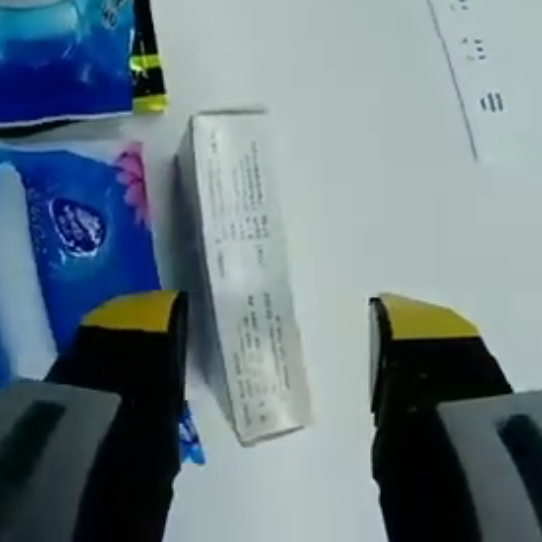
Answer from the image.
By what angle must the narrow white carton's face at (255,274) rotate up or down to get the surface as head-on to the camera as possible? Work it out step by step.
Normal (right, down, forward): [0.37, 0.08, -0.93]
Result: turn it 6 degrees up
